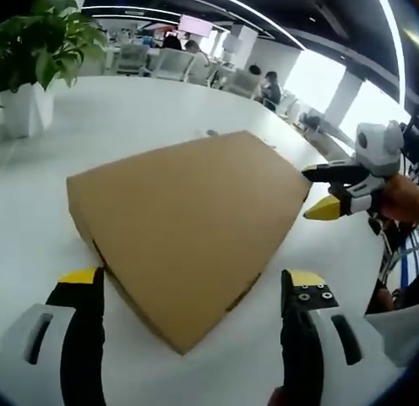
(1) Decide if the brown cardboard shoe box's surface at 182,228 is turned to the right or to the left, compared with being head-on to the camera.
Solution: Right.
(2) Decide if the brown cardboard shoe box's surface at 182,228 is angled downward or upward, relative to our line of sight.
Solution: Up.
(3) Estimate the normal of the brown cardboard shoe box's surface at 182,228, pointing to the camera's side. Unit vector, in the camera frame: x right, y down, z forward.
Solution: [0.34, -0.62, -0.70]
